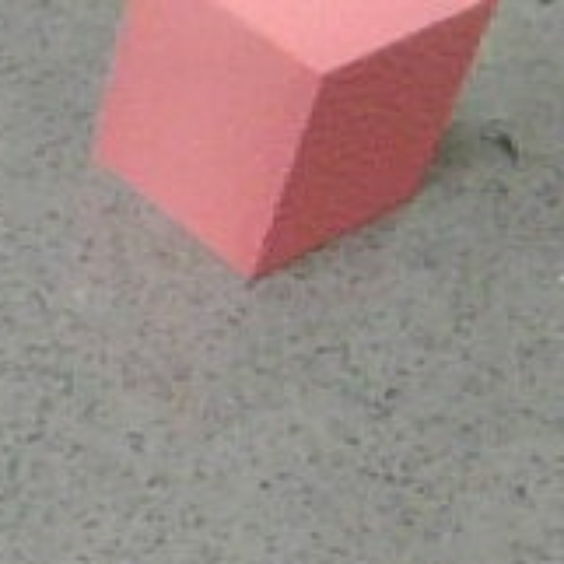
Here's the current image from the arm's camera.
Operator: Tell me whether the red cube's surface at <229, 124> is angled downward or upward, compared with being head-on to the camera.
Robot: downward
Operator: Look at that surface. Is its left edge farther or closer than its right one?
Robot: farther
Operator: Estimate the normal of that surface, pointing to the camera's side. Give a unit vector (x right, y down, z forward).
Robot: x=-0.66, y=0.34, z=-0.67
